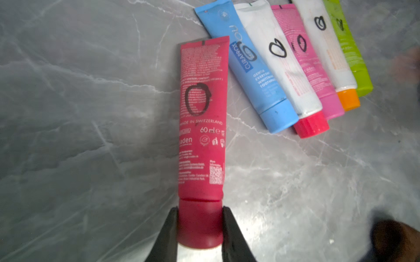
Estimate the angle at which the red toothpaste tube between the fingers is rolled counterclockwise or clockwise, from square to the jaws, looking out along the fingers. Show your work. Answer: Ends: upper column 204, row 35; lower column 199, row 248
Axis, lower to upper (right, down, forward): x=0.01, y=-0.97, z=0.24
Fingers: x=-0.04, y=-0.45, z=0.89
Result: Clockwise by 2°.
